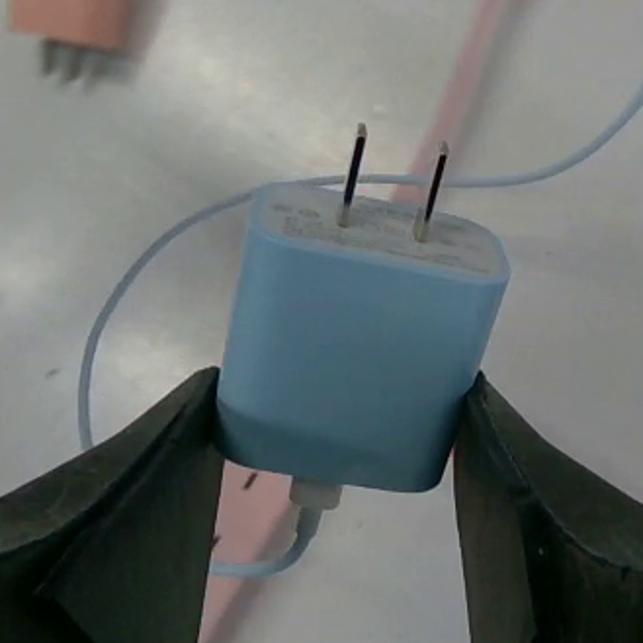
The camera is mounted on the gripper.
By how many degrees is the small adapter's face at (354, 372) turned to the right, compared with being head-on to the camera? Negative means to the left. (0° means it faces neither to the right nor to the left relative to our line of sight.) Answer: -2
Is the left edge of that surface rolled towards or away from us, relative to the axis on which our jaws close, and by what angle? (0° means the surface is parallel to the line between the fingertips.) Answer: 0 degrees.
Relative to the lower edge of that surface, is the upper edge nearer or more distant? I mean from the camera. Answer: Nearer.
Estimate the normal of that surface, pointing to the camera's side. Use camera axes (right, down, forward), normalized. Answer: x=-0.07, y=0.47, z=-0.88
